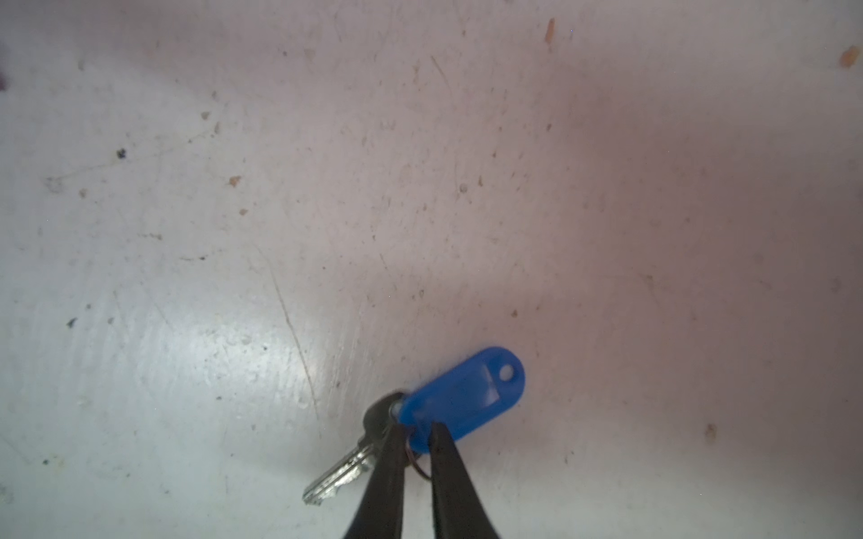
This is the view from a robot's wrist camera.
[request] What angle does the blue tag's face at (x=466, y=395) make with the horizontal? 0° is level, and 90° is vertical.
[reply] 8°
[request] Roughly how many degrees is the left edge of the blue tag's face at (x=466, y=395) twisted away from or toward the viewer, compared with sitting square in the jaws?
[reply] Toward the viewer by 6°
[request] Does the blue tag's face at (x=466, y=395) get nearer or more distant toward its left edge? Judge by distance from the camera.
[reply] Nearer
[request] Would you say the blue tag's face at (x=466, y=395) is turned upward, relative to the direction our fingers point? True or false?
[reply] True
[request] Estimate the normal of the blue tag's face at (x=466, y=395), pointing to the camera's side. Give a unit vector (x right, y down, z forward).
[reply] [0.18, -0.03, -0.98]
